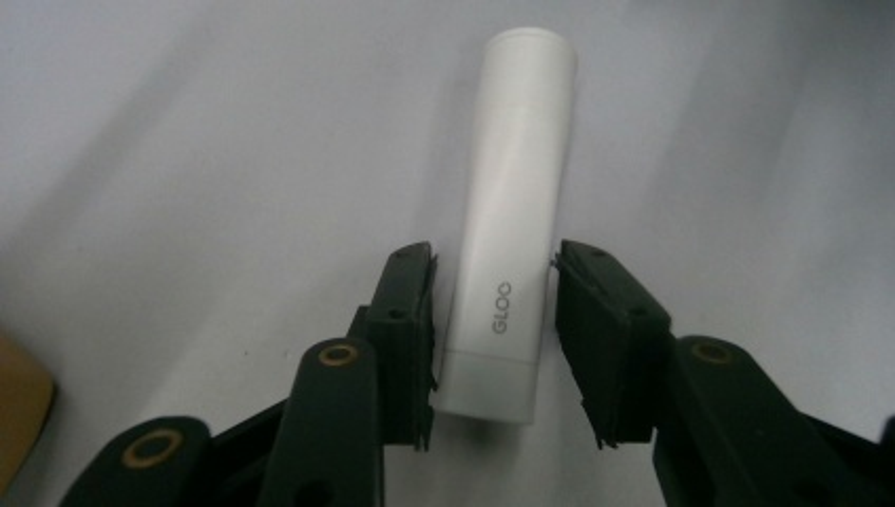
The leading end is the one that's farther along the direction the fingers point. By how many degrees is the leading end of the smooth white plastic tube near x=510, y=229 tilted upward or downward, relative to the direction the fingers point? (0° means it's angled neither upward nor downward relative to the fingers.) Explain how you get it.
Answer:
Ends: upper x=534, y=28; lower x=486, y=418
Axis, lower to upper (right, down, forward): x=0.15, y=-0.95, z=0.28
Fingers: x=0.00, y=-0.30, z=0.95
Result: 56 degrees upward
